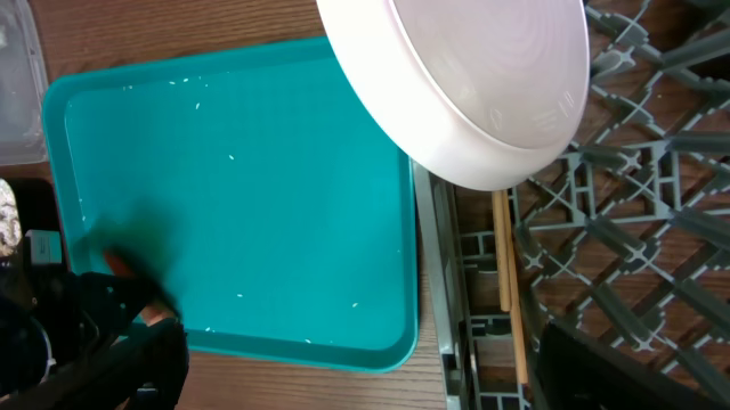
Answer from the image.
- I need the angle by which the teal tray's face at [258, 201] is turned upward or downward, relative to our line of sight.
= Downward by 11 deg.
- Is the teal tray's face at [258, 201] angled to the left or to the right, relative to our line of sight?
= To the left.
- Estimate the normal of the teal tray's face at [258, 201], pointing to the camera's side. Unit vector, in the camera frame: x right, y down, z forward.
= [-0.28, 0.18, -0.94]
